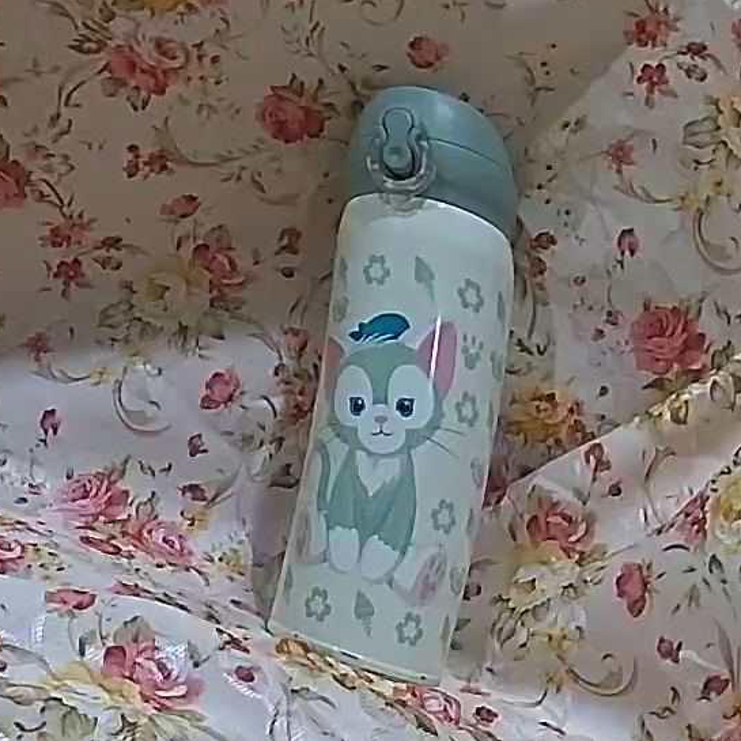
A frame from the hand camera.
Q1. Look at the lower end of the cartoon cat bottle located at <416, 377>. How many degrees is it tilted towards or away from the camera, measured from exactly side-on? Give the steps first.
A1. Ends: lower <362, 664>; upper <431, 89>
Axis, upper to lower (right, down, forward): (-0.18, 0.97, -0.16)
Result: towards by 10°

